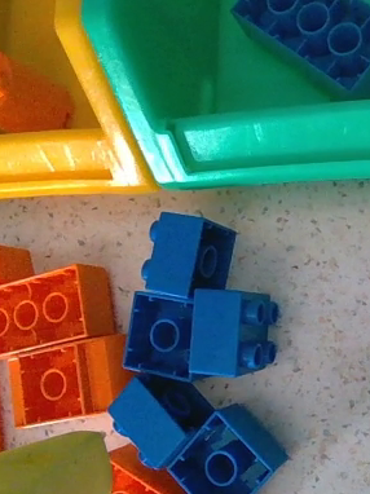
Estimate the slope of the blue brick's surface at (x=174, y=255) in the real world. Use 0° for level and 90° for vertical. 0 degrees
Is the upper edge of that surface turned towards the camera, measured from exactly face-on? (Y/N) N
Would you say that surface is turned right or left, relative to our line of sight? left
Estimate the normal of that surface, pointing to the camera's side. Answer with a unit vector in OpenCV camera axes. [-0.49, -0.14, -0.86]
